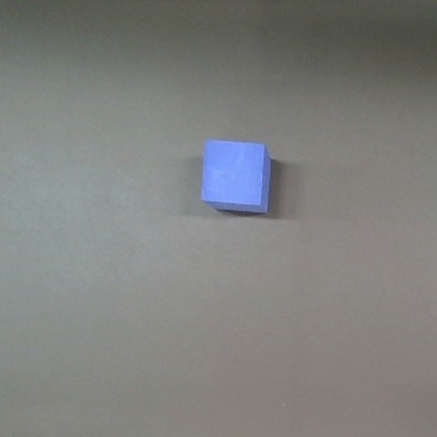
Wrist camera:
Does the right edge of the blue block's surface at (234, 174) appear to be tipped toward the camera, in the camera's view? yep
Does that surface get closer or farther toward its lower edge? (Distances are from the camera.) closer
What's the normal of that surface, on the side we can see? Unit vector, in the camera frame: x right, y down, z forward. (-0.18, -0.11, -0.98)
